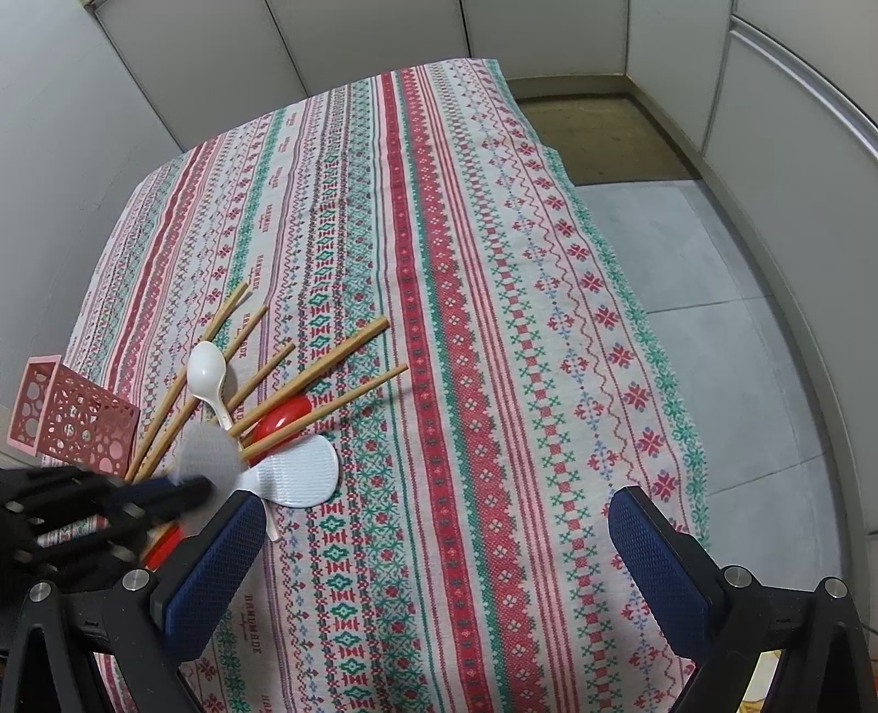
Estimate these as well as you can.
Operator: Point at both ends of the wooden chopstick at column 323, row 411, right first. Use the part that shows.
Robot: column 407, row 365 and column 241, row 458
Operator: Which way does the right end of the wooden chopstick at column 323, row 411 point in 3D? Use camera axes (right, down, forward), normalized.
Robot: (0.87, -0.48, 0.07)
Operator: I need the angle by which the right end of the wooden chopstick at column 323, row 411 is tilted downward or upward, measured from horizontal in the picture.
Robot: Upward by 29°
